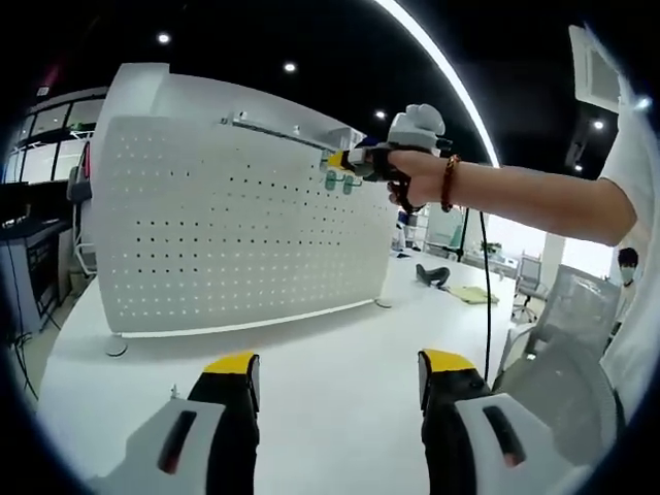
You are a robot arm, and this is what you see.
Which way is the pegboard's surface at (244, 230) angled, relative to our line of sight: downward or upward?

downward

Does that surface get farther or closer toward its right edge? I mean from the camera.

farther

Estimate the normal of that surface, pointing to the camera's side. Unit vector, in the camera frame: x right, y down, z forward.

x=0.62, y=0.23, z=-0.75

